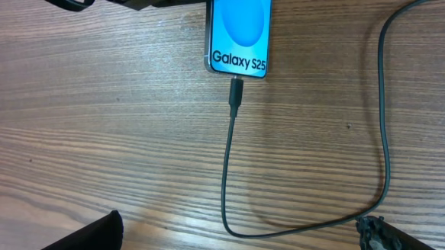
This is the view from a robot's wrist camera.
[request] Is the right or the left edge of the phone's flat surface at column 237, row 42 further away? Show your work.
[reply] Normal (right, down, forward): x=0.55, y=0.07, z=-0.83
Result: right
